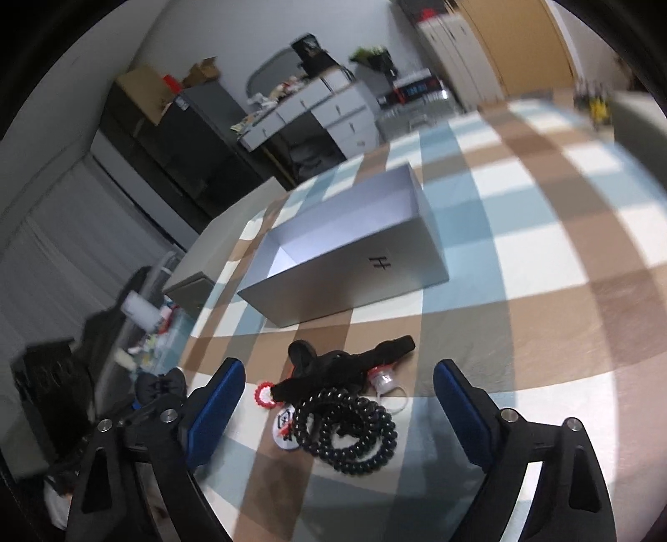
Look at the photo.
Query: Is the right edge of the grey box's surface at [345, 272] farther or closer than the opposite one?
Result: Closer
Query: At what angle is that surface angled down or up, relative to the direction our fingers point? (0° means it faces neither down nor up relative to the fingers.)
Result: 34° down
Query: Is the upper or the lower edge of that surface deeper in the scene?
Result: Lower
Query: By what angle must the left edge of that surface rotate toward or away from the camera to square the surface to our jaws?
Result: Turn it 7° toward the camera
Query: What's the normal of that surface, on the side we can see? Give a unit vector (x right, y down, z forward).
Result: x=-0.15, y=0.70, z=-0.70
